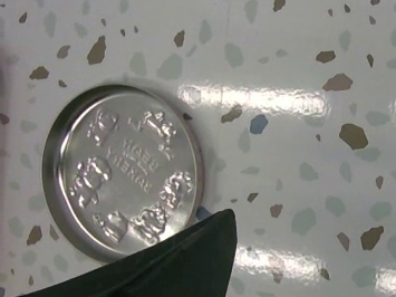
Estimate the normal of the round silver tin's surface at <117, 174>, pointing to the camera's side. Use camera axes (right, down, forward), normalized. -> (-0.54, 0.01, -0.84)
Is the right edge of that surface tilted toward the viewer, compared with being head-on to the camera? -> yes
